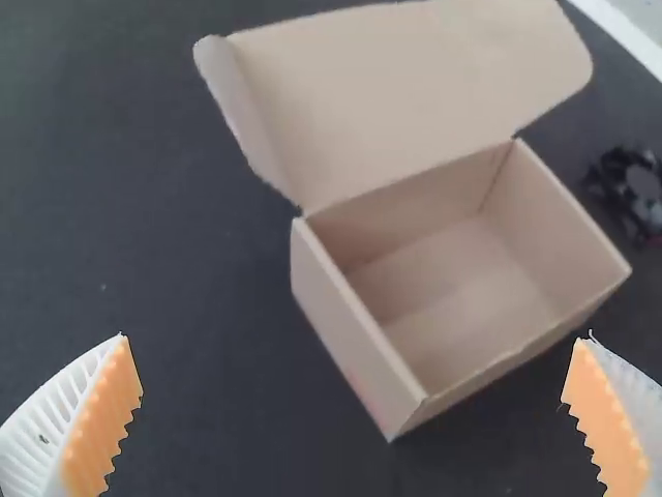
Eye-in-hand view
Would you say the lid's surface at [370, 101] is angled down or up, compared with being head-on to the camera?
Up.

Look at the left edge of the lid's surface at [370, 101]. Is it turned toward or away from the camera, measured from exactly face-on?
Toward the camera.

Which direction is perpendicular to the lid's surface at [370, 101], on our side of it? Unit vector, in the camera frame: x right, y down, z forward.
x=0.30, y=-0.24, z=-0.92

